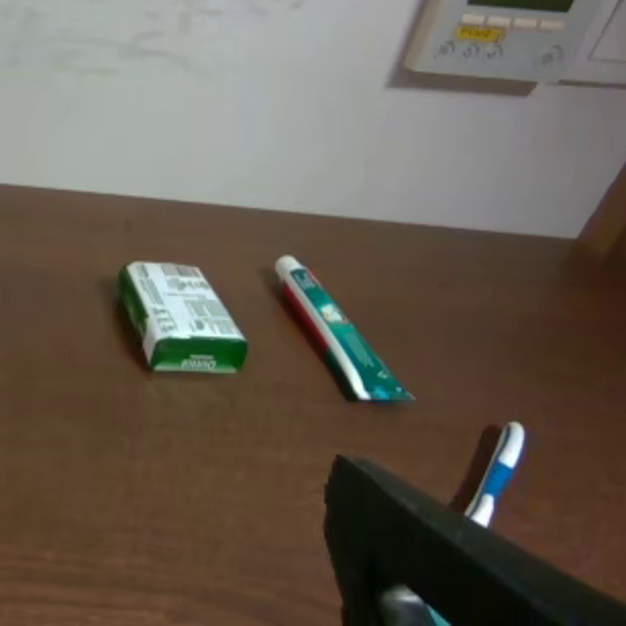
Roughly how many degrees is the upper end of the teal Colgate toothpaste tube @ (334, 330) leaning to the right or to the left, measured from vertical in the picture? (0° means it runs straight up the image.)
35 degrees to the left

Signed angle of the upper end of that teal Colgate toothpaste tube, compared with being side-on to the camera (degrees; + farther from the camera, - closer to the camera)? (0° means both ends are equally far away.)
42

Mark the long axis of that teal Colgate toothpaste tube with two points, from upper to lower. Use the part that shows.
(282, 257) and (389, 410)

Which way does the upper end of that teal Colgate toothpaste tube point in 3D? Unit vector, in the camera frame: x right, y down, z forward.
(-0.38, -0.63, 0.68)

